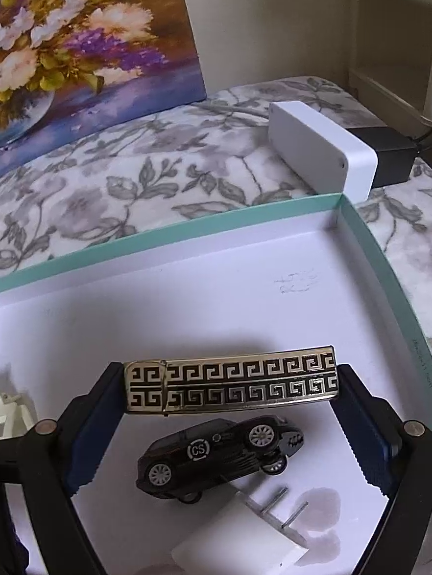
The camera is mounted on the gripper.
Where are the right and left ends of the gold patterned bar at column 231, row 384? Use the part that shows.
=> column 336, row 371 and column 125, row 390
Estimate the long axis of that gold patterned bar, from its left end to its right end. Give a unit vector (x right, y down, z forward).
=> (1.00, -0.09, -0.02)
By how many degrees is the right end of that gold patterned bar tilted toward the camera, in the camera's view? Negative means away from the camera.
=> 0
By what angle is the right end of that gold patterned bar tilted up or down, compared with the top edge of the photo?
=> 5 degrees up.
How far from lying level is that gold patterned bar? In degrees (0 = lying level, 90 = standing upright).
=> 6 degrees.
